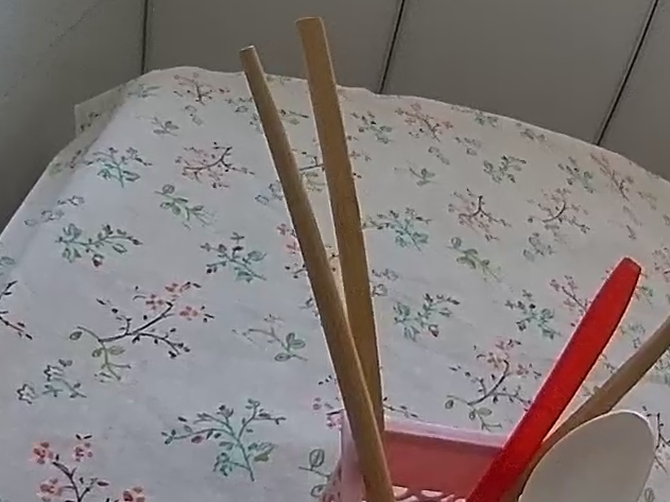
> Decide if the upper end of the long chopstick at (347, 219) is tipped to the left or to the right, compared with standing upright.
to the left
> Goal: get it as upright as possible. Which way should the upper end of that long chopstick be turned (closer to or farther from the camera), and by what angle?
turn it closer to the camera by 27°
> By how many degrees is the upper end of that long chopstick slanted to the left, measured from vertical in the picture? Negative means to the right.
10
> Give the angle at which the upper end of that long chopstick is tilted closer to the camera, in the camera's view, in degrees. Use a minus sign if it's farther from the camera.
7
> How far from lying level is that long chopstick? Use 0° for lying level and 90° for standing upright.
52°
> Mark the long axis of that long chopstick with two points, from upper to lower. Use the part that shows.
(306, 17) and (376, 425)
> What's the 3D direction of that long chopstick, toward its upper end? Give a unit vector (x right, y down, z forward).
[-0.15, -0.98, -0.16]
